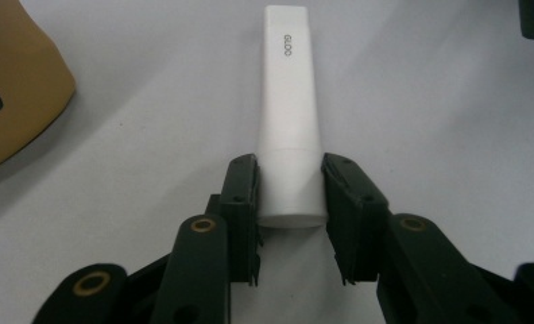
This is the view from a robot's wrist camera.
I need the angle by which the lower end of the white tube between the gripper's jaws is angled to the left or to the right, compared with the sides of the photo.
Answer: 1 degree right
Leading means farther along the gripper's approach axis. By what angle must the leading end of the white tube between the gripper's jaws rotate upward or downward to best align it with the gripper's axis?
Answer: Turn it 49 degrees down
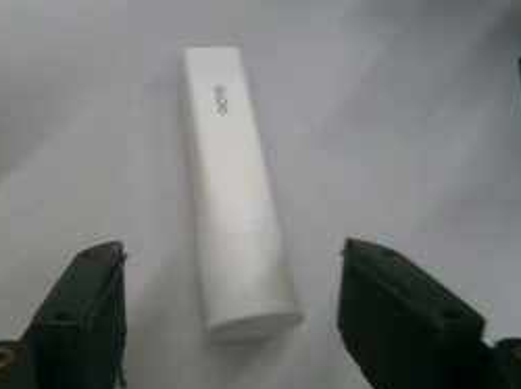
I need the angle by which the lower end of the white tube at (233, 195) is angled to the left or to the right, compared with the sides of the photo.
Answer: 10 degrees right
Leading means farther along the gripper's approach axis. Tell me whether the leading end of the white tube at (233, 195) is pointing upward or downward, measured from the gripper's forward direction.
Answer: Up
